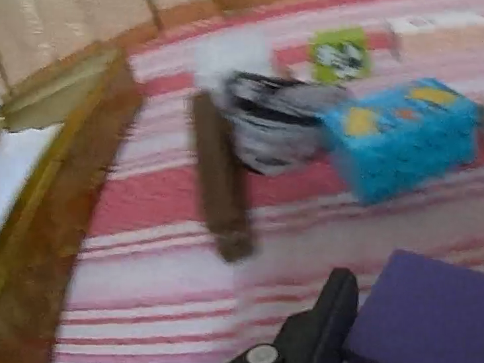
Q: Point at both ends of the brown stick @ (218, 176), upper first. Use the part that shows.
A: (206, 90) and (237, 260)
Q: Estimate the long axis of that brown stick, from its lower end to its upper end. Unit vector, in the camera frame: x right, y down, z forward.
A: x=-0.18, y=-0.75, z=0.64
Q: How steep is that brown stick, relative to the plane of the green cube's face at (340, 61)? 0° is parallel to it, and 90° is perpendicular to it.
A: 66°
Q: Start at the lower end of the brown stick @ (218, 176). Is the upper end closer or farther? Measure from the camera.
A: farther
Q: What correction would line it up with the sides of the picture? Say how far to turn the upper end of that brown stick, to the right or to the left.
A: turn it 10° to the right
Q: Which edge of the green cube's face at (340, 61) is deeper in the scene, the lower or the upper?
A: the lower edge
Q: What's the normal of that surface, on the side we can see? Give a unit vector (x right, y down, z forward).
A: x=-0.16, y=0.57, z=-0.81
